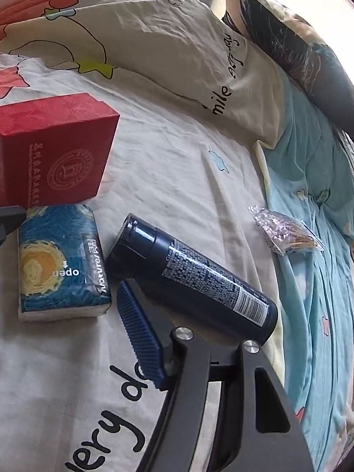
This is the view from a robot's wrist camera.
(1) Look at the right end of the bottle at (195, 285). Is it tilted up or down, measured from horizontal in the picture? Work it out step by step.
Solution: Ends: right (271, 333); left (115, 237)
Result: down
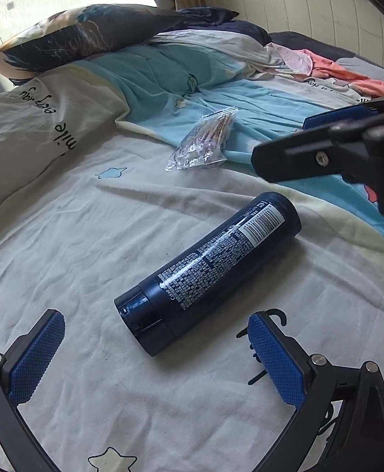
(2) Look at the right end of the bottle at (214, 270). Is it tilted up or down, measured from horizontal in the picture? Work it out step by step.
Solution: Ends: right (290, 201); left (131, 332)
Result: up
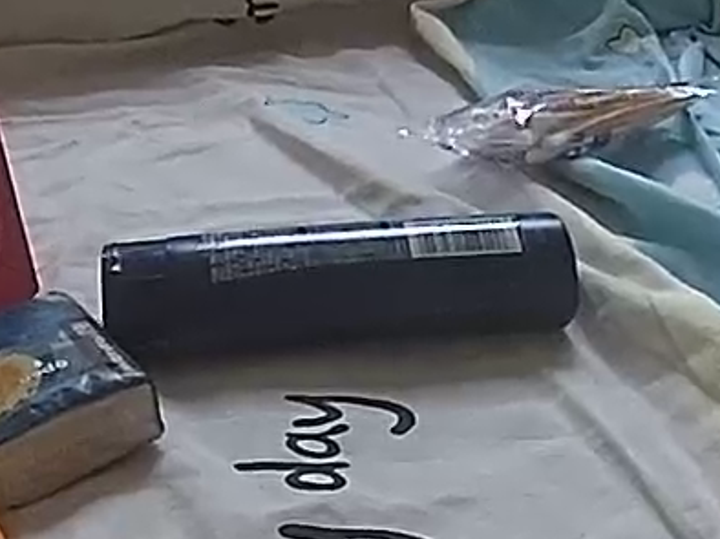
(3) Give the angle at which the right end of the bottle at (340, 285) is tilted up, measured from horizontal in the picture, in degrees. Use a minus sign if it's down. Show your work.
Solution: Ends: right (578, 265); left (102, 314)
Result: 6
